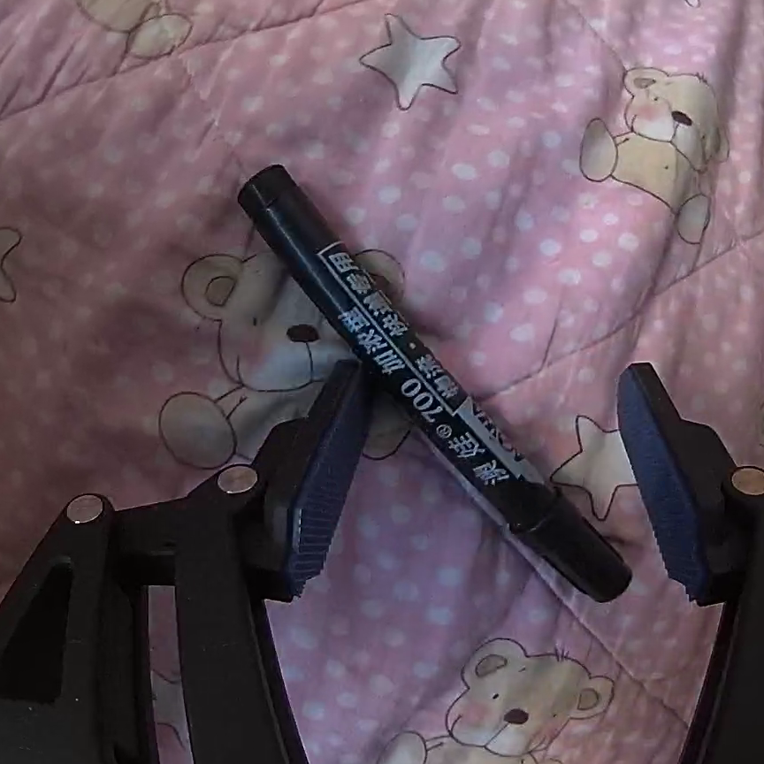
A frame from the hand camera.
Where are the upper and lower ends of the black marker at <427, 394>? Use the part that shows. <252, 177> and <621, 591>
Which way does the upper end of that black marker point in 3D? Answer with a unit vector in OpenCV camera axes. (-0.65, -0.76, -0.07)
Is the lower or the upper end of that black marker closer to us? The upper end.
